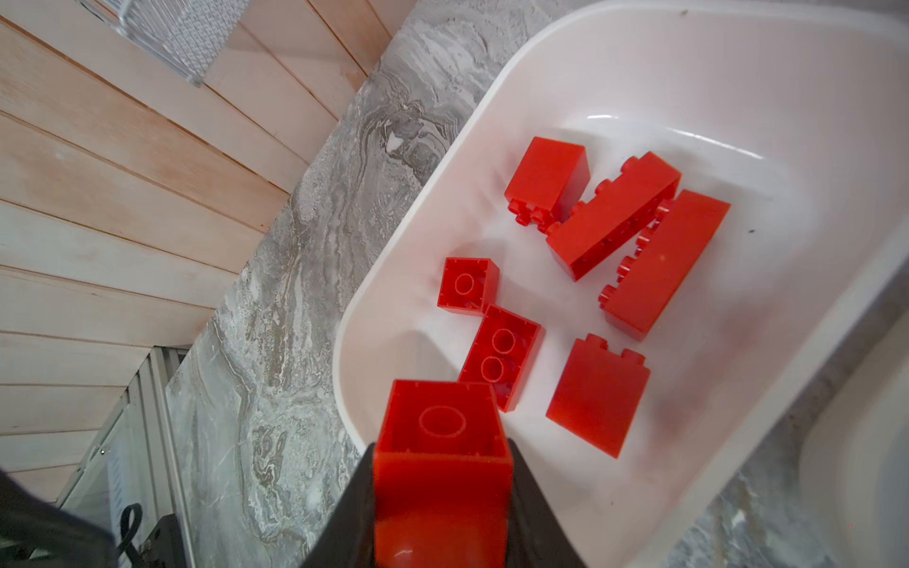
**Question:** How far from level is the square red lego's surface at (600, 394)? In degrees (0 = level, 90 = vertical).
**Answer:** 2 degrees

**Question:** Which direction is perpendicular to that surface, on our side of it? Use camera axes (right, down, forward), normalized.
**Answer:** x=-0.44, y=-0.30, z=-0.85

